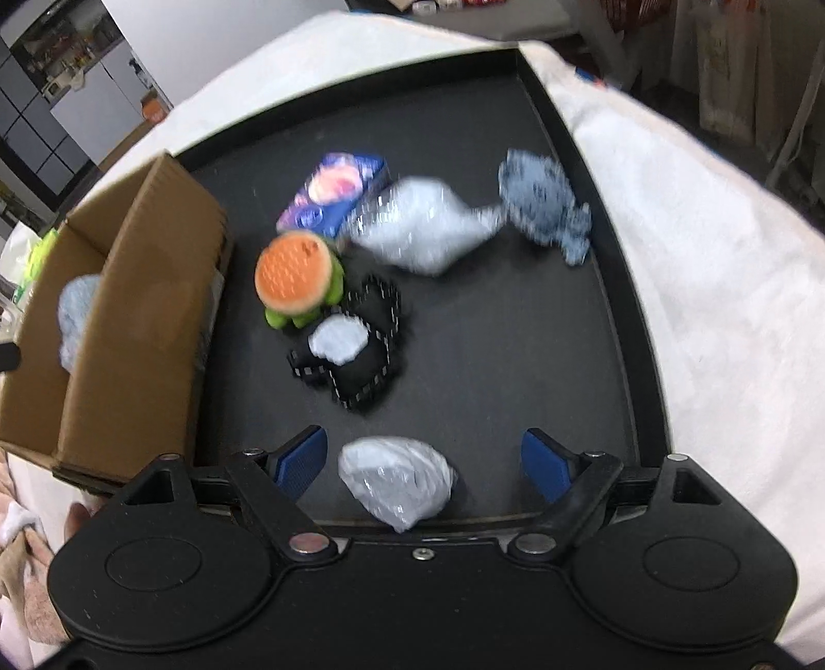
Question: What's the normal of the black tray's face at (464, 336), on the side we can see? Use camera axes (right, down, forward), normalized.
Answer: [-0.24, -0.40, -0.88]

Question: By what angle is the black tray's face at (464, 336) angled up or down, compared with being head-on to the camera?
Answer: up by 24°

